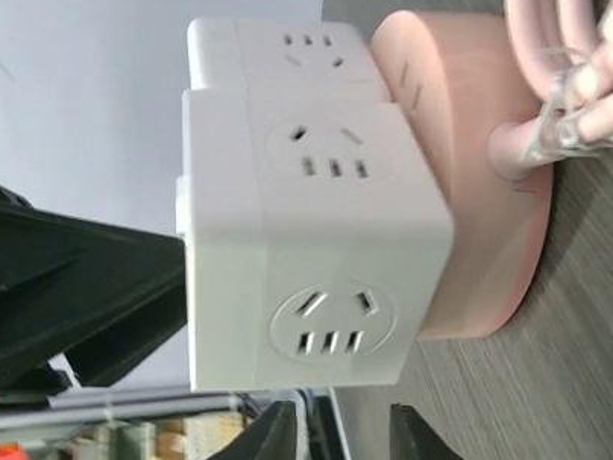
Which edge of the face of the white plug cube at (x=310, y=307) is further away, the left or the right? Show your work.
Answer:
Normal (right, down, forward): x=0.13, y=0.58, z=-0.80
Result: Right
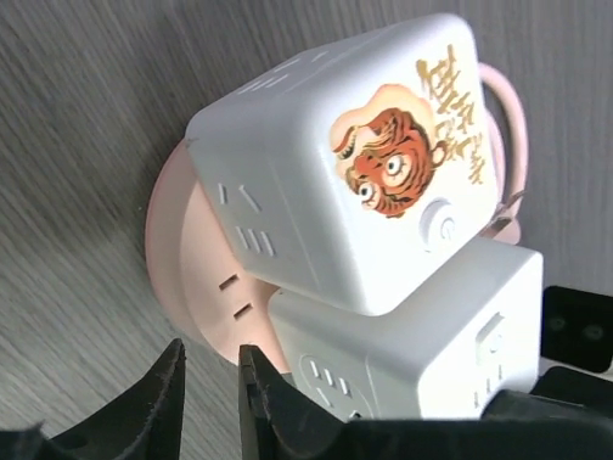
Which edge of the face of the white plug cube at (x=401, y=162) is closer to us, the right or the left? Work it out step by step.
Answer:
Normal (right, down, forward): x=0.57, y=0.20, z=-0.80
Result: Left
